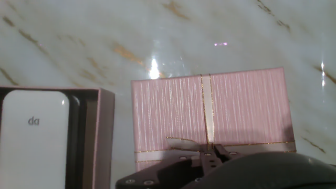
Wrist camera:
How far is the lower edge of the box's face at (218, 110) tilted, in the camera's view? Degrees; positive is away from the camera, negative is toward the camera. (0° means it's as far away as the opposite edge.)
-3
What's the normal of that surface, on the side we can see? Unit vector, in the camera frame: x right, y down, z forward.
x=-0.06, y=-0.12, z=-0.99
